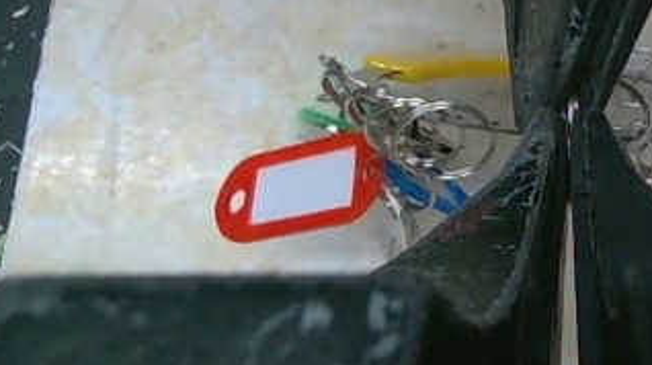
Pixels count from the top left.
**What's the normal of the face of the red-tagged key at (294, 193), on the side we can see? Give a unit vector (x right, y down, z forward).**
(-0.67, -0.21, -0.72)

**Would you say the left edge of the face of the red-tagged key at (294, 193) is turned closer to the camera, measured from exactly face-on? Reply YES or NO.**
NO

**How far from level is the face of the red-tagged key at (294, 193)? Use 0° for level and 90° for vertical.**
42 deg

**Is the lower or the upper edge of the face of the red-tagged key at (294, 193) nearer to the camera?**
lower

